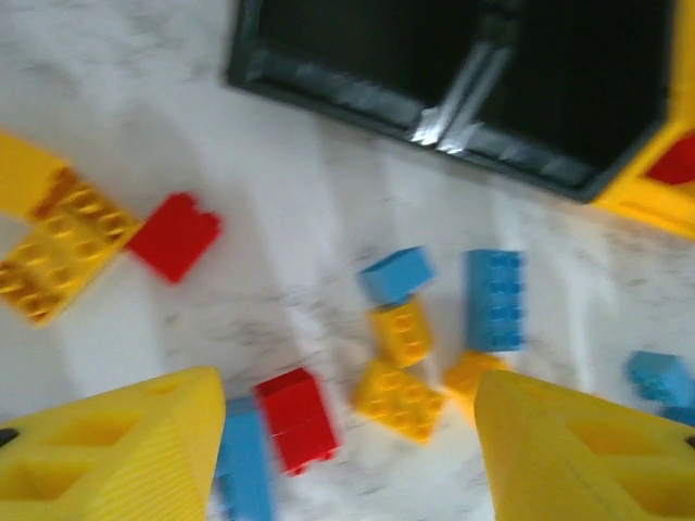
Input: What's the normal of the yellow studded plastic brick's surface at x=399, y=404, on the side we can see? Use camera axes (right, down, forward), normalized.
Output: x=0.27, y=-0.08, z=-0.96
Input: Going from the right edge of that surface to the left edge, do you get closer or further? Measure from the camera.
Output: closer
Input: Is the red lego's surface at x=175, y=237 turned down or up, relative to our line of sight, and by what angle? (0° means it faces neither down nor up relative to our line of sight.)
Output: 7 degrees up
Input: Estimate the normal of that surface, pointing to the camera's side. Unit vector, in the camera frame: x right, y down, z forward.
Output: x=0.31, y=-0.07, z=-0.95
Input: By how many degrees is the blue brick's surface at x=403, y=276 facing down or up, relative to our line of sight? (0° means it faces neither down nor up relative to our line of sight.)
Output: 3 degrees up
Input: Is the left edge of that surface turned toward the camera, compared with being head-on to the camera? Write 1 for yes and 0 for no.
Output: 1
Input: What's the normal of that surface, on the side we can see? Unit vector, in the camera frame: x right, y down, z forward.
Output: x=0.30, y=-0.07, z=-0.95
